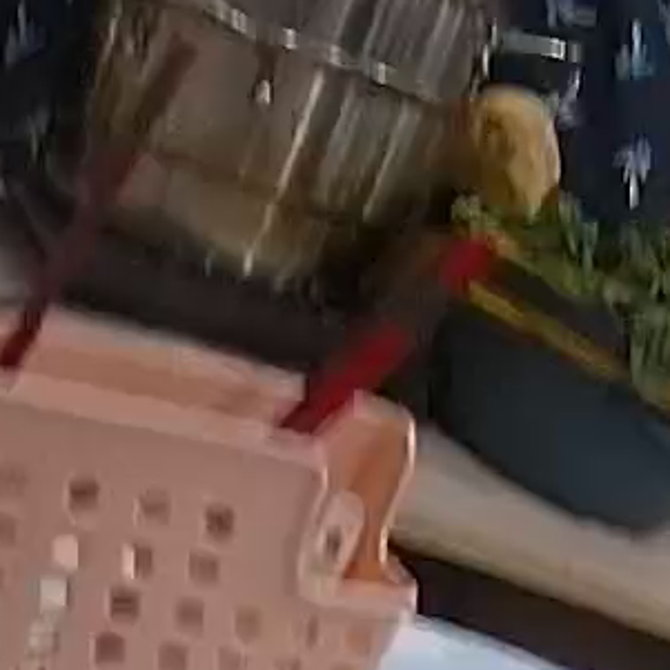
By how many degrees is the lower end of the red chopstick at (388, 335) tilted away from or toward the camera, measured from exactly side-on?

Toward by 5 degrees.

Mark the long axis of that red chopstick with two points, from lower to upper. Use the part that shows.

(289, 435) and (487, 236)

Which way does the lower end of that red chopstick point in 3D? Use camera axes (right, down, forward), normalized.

[-0.69, 0.72, -0.05]

